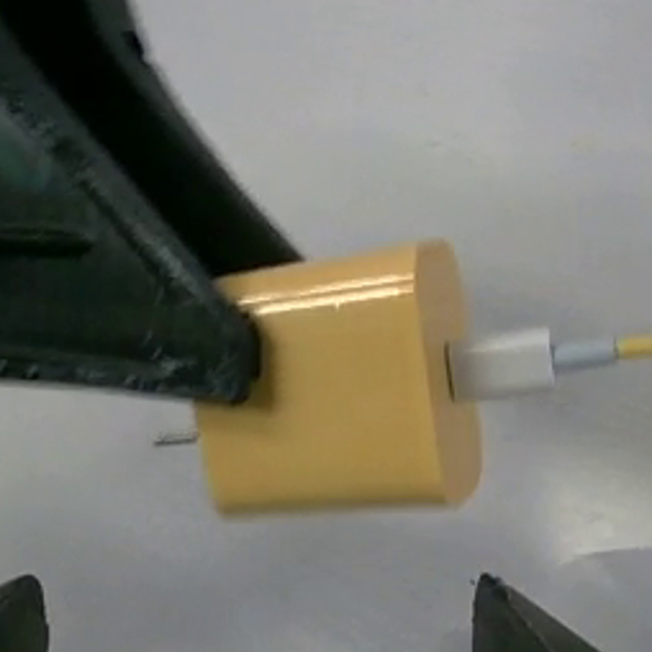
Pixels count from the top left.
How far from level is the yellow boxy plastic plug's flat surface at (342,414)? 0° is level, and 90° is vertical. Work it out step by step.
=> Normal (right, down, forward): (-0.34, 0.08, -0.94)
Up: (-0.37, -0.40, -0.84)
Result: 28°
